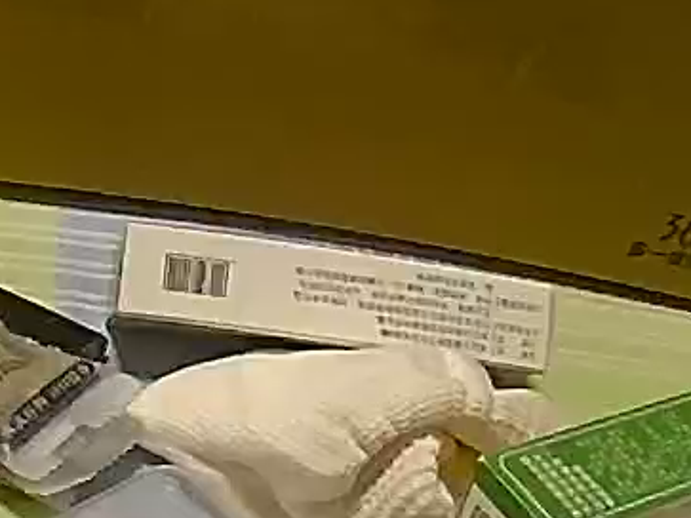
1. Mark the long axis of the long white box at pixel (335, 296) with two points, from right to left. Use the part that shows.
(553, 327) and (116, 271)
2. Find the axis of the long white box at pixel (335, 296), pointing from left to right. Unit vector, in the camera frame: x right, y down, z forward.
x=0.97, y=0.12, z=0.20
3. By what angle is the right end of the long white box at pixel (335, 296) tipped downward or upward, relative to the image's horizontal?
7° down.
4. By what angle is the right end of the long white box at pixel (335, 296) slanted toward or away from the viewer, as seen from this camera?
12° away.
